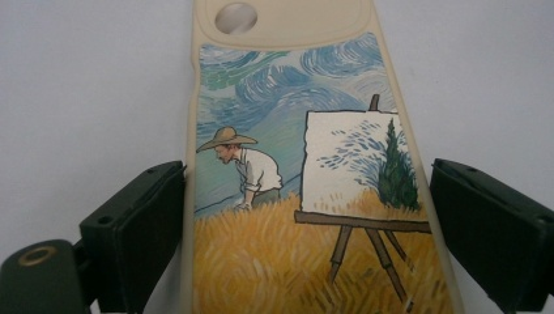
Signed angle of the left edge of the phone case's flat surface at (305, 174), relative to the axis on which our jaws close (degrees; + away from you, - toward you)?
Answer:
2
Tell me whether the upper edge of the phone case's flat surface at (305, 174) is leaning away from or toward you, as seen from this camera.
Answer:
Away.
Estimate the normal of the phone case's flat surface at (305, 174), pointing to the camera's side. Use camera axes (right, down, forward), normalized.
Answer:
[-0.05, -0.44, -0.90]
